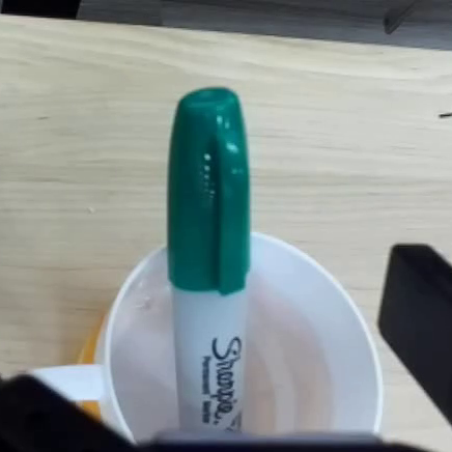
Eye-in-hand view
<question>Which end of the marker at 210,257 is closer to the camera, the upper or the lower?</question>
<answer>The upper end</answer>
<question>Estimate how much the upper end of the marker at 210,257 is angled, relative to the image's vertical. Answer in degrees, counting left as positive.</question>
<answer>-1</answer>
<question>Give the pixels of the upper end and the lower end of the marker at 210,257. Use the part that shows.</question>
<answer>213,88 and 207,431</answer>
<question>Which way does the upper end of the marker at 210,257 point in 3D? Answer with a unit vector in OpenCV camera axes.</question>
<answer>(0.03, -0.89, -0.46)</answer>
